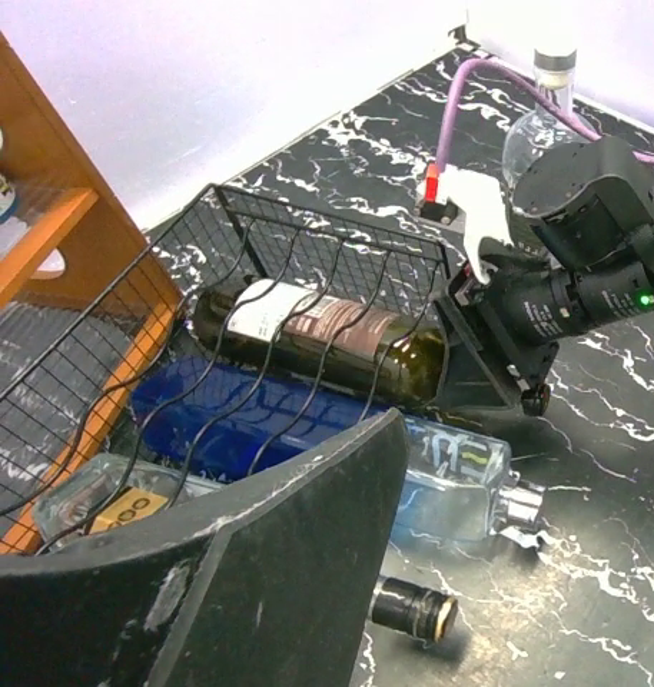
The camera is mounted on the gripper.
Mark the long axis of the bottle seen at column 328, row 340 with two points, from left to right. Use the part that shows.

column 197, row 300 and column 442, row 374

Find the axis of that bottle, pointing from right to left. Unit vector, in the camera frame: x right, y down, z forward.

x=-0.85, y=-0.28, z=0.45

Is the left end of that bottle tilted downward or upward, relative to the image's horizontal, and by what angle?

upward by 17 degrees

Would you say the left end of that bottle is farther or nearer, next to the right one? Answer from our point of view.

farther

